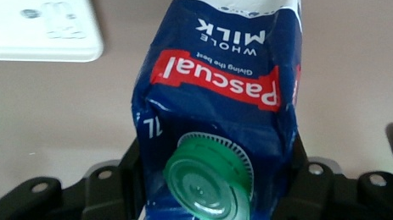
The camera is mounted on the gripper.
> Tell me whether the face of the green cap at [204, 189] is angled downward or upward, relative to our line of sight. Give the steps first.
Normal (right, down, forward): [-0.39, 0.63, -0.67]
Result: down
